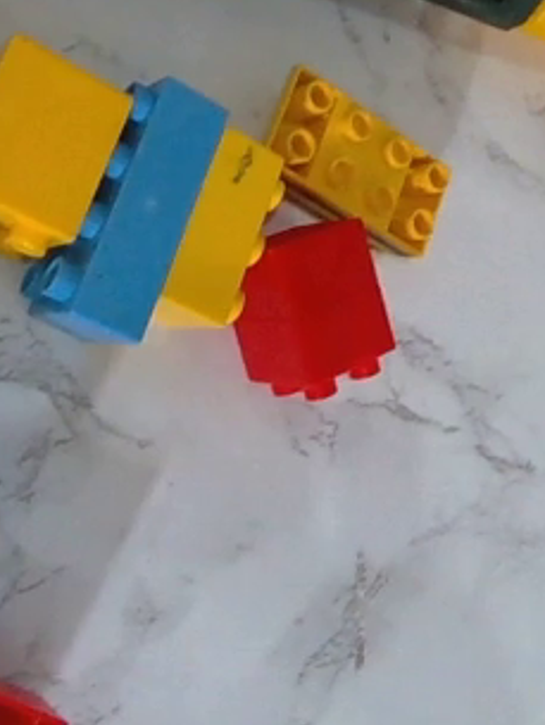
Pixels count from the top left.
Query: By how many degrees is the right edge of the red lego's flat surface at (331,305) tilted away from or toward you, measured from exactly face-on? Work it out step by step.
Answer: Normal (right, down, forward): (0.55, 0.05, -0.84)
Result: 37° away.
